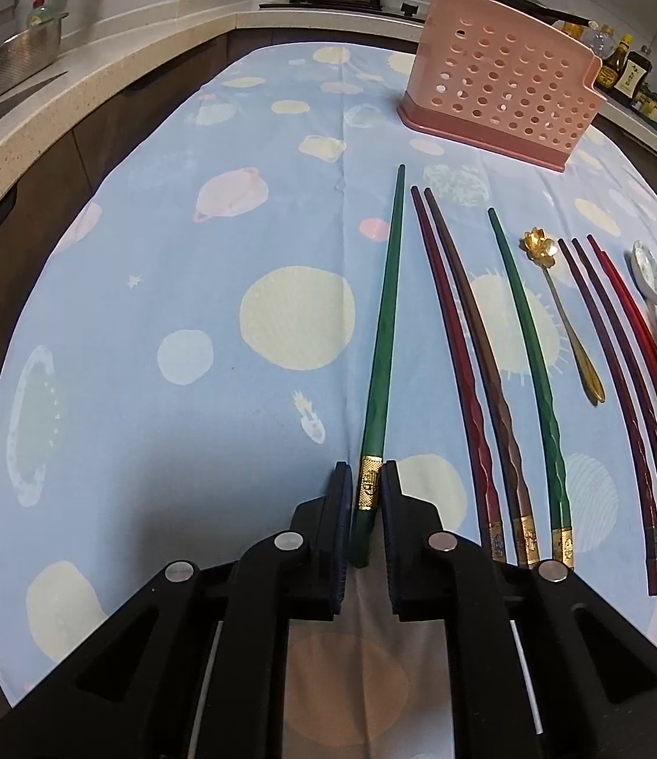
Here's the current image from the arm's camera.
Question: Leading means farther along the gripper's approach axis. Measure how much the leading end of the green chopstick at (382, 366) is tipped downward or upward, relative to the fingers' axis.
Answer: up by 47 degrees

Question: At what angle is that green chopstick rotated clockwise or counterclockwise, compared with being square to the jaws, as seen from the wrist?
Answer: CW by 9 degrees

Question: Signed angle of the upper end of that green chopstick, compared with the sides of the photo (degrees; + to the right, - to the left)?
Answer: 6

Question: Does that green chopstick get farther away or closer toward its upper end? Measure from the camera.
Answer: farther away

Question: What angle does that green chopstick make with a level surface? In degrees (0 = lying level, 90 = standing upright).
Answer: 1 degree

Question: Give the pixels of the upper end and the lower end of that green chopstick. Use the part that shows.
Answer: (402, 165) and (358, 567)

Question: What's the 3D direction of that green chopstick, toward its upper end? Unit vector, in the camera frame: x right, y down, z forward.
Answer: (0.16, -0.88, 0.45)

